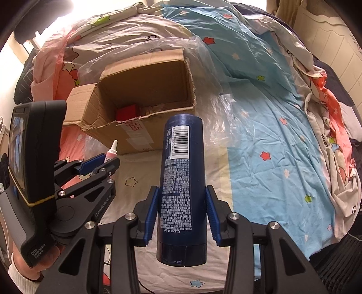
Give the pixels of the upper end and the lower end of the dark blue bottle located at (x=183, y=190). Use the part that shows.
(x=185, y=114) and (x=180, y=266)
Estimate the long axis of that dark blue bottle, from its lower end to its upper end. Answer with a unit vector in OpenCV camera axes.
x=0.03, y=-0.90, z=0.44
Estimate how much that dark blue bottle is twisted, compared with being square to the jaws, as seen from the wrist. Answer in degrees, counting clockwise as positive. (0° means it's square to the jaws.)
2
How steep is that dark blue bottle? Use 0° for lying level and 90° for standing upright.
4 deg
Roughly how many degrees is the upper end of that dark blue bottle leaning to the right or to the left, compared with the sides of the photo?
2 deg right
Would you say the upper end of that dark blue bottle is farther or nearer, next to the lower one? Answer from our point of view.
farther
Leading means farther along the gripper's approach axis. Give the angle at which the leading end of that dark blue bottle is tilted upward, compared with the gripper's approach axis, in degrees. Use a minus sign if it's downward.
52
